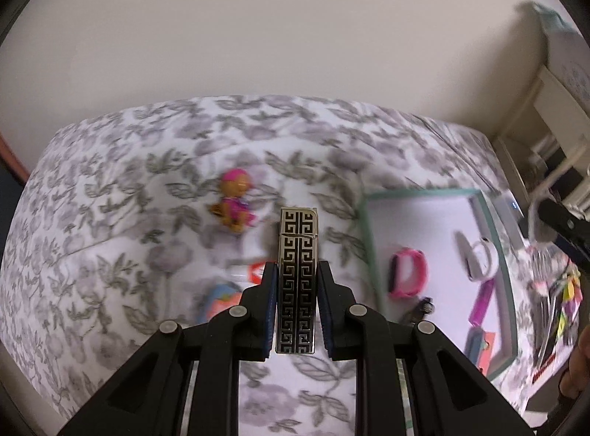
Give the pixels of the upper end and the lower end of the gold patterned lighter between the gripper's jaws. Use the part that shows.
x=300, y=207 and x=294, y=353
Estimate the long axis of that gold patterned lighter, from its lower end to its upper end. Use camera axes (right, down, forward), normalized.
[0.04, -0.98, 0.19]
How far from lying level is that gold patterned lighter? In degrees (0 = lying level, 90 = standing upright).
14°.
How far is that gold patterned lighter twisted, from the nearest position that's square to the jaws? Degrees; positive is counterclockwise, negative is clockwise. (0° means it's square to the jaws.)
-2
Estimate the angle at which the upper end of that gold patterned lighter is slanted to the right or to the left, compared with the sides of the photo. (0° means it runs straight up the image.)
To the right by 2°.
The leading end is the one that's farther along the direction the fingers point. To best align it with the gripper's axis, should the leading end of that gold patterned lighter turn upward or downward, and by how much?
Turn it downward by 62°.
